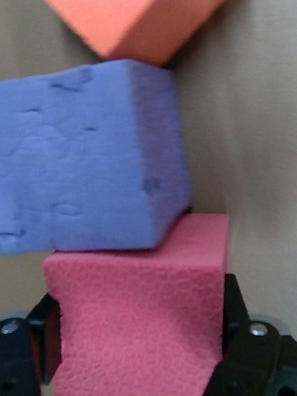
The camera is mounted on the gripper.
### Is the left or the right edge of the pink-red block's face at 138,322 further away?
left

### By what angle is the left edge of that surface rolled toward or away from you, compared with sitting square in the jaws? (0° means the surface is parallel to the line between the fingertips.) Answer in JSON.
{"direction": "away", "degrees": 10}

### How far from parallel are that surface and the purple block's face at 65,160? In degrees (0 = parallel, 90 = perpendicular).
3 degrees

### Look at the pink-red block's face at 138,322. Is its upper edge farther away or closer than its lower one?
closer

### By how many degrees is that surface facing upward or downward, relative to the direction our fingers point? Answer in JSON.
{"direction": "down", "degrees": 4}

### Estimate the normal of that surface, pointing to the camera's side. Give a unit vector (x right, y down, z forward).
[-0.23, 0.26, -0.94]

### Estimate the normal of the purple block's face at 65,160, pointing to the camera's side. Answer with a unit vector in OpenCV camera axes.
[-0.29, 0.25, -0.92]

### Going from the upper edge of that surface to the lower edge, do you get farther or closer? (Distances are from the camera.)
farther

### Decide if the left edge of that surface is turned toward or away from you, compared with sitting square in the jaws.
away

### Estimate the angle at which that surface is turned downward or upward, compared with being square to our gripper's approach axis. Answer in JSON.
{"direction": "down", "degrees": 4}

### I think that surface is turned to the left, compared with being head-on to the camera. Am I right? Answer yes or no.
yes

